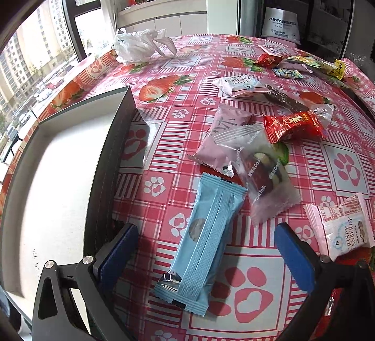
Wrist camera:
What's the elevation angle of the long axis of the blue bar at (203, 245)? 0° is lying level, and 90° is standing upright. 1°.
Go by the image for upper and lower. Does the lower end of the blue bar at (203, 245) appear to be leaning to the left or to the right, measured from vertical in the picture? To the left.
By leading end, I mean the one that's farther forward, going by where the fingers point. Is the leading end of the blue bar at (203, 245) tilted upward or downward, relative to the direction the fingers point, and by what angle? 48° upward.
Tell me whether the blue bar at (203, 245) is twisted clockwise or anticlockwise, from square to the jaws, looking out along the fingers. Clockwise.
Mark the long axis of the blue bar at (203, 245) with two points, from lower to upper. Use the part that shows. (176, 308) and (227, 180)
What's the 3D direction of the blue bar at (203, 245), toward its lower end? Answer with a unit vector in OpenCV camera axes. (-0.40, 0.81, -0.43)
